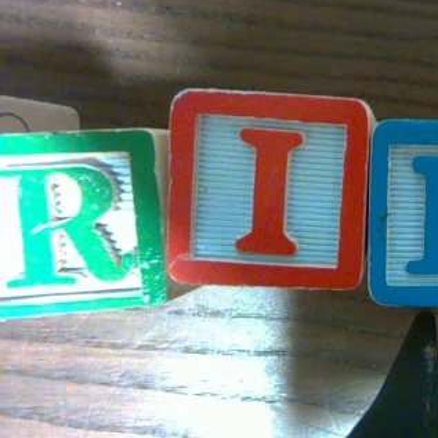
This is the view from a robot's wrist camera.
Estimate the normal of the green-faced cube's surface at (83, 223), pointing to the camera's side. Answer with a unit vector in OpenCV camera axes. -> x=-0.36, y=0.11, z=-0.93
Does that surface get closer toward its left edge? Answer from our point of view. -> no
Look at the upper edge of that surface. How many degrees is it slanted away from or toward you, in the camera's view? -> 8 deg toward
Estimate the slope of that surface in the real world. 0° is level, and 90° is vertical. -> 0 deg
